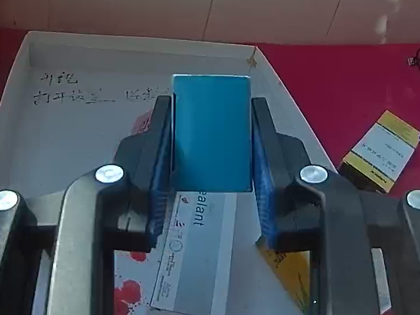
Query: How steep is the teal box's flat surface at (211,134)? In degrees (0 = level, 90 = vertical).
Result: 47 degrees.
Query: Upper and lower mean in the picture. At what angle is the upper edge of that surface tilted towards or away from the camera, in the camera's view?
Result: Towards the camera by 3 degrees.
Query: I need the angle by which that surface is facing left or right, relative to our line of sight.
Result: Right by 1 degree.
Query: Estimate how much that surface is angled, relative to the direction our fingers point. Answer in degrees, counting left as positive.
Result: 0
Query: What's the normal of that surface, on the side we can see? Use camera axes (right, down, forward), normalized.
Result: (0.02, 0.12, -0.99)
